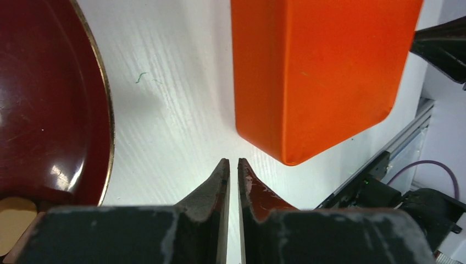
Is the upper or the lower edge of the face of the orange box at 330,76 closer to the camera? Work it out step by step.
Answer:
Normal (right, down, forward): (0.56, 0.33, -0.76)
Result: The upper edge
